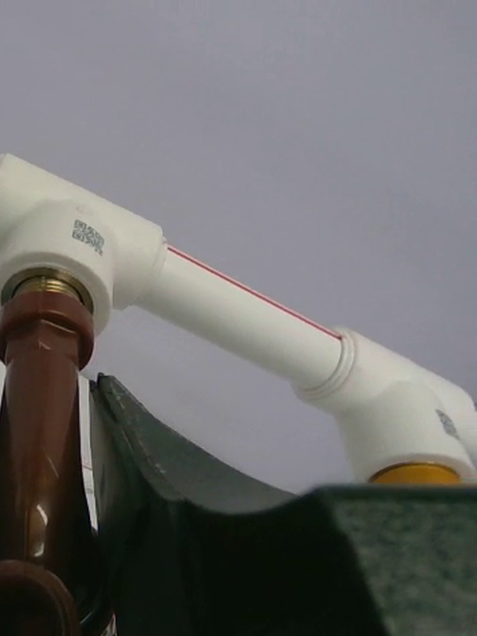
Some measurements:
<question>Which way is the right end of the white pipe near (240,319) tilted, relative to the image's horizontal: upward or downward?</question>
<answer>down</answer>
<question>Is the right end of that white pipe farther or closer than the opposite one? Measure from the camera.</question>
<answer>farther</answer>
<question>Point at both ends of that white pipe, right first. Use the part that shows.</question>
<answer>(335,370) and (155,274)</answer>
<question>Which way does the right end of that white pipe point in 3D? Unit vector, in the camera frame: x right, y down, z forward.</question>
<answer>(0.77, 0.44, 0.46)</answer>
